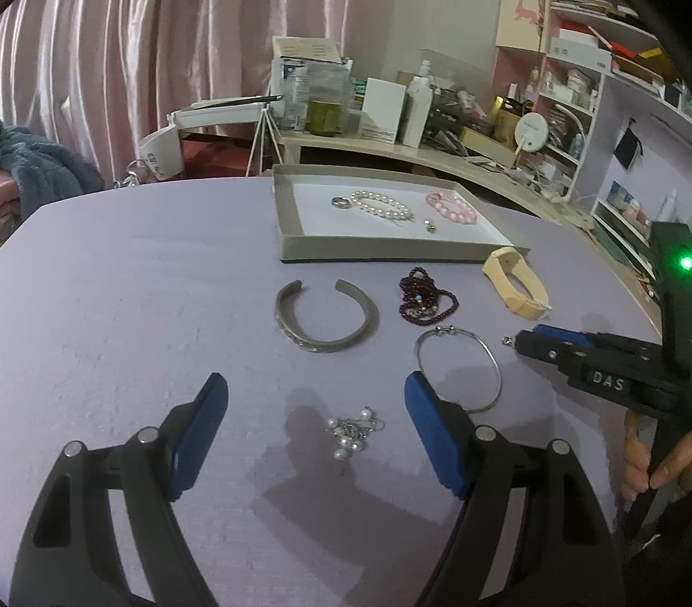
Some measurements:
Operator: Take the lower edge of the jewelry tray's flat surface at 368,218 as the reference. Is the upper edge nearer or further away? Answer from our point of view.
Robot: Further away
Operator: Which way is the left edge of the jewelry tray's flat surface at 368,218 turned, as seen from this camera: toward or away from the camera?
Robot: Toward
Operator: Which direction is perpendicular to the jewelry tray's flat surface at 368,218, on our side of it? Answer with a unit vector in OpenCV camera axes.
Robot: (0.17, -0.69, -0.71)
